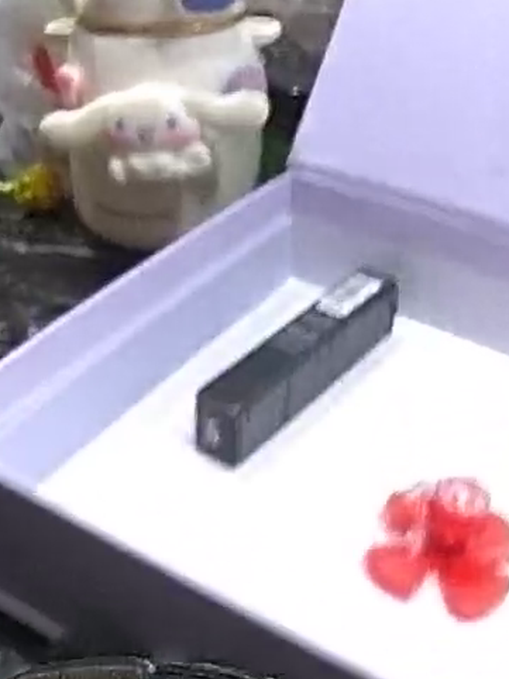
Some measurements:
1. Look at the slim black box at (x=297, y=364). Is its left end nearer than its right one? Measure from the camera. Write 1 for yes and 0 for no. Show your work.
Ends: left (x=200, y=449); right (x=394, y=279)
Axis, right to left (right, down, forward): x=-0.59, y=0.48, z=-0.65
Result: 1
